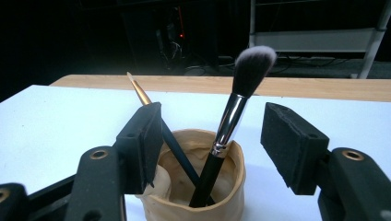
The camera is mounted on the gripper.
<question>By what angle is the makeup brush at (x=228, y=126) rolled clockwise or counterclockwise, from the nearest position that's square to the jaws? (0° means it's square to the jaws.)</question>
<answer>CW by 19 degrees</answer>
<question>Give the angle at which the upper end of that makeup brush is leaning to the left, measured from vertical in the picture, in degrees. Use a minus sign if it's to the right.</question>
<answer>-21</answer>
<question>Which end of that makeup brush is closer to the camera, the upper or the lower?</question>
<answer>upper</answer>
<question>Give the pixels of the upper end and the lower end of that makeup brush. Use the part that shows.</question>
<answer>(x=259, y=44) and (x=195, y=208)</answer>
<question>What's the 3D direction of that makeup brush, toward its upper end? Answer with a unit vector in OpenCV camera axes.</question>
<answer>x=0.33, y=-0.93, z=-0.17</answer>
